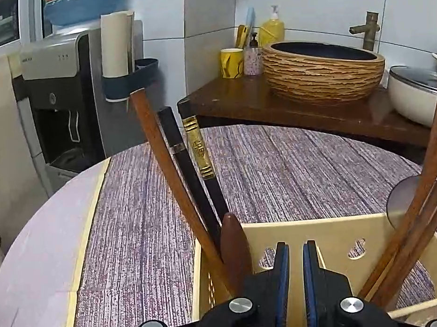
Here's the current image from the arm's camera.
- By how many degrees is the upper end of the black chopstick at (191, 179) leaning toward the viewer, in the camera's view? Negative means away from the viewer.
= 8
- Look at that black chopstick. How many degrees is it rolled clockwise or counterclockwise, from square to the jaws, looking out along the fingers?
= Counterclockwise by 20°.
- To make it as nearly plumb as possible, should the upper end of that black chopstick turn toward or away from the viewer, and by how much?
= Turn it toward the viewer by 26°.
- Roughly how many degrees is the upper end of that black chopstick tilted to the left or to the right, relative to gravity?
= To the left by 18°.
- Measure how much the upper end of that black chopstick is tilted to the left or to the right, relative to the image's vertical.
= To the left by 24°.
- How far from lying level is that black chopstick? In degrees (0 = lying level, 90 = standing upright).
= 60°.
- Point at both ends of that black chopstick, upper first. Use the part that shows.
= (163, 108) and (224, 249)
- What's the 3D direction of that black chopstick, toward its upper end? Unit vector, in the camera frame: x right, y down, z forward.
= [-0.39, -0.92, -0.11]
